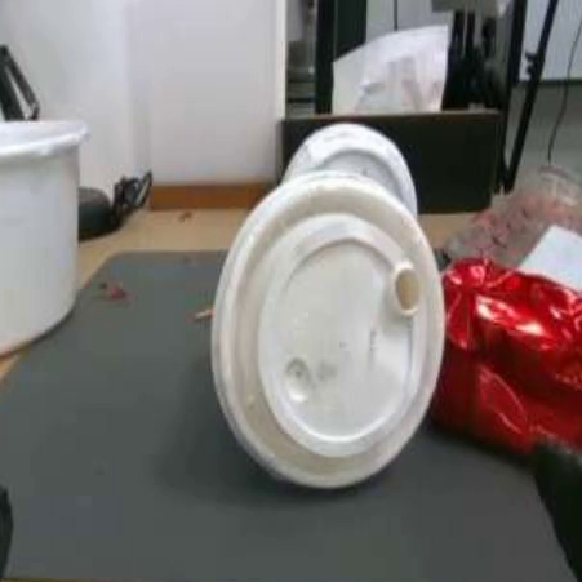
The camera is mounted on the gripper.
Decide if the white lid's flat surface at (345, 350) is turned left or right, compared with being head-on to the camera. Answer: right
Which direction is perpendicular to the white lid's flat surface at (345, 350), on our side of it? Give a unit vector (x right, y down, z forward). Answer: (0.26, 0.05, -0.96)
